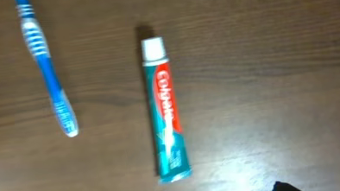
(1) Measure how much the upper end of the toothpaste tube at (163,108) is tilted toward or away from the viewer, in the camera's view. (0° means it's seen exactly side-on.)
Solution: 21° toward
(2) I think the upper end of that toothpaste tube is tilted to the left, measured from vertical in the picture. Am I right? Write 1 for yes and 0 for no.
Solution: 1
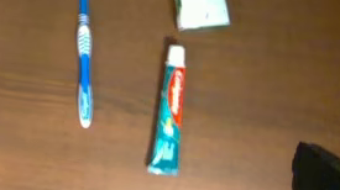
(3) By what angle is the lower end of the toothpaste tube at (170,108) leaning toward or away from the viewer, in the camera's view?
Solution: 5° away
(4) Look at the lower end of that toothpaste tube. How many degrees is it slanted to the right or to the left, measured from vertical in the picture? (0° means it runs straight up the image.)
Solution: 6° left
